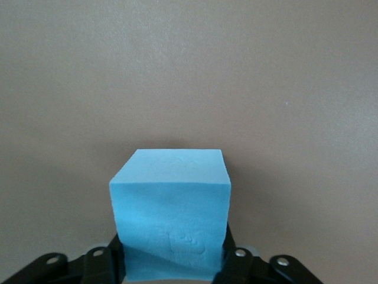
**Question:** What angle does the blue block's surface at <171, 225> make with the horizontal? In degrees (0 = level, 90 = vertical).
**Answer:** 3°

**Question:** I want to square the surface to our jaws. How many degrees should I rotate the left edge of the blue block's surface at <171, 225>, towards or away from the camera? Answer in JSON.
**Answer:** {"turn": "none", "degrees": 0}

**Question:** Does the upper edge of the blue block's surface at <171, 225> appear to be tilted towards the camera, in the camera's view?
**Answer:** yes

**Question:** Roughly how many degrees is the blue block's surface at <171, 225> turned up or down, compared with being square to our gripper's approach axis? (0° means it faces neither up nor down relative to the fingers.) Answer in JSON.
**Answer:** {"direction": "down", "degrees": 10}

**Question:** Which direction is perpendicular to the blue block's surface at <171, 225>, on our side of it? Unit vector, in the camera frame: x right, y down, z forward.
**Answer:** [0.00, 0.25, -0.97]

